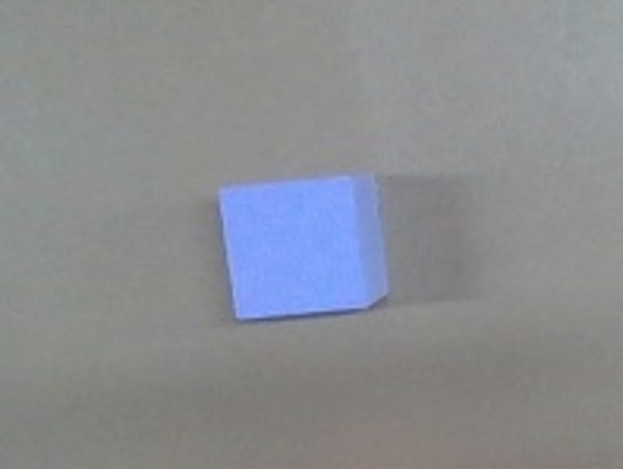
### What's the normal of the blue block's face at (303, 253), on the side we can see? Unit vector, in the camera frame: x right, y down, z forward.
x=-0.23, y=0.07, z=-0.97

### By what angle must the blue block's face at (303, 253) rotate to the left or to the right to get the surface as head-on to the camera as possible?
turn it 14 degrees to the right

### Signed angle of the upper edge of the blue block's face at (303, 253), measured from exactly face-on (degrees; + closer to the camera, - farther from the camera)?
5

